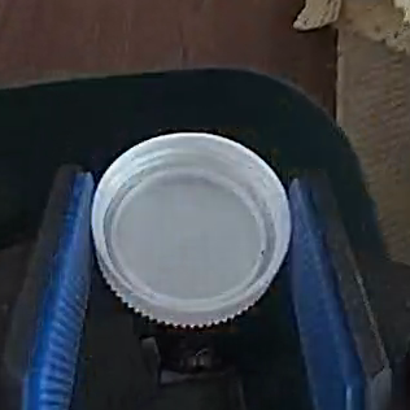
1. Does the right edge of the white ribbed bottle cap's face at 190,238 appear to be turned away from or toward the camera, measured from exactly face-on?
away
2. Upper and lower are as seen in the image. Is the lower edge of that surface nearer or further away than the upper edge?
nearer
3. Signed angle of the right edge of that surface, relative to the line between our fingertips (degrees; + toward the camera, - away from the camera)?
-9
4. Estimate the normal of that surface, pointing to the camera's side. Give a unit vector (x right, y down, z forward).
x=0.19, y=-0.47, z=-0.86
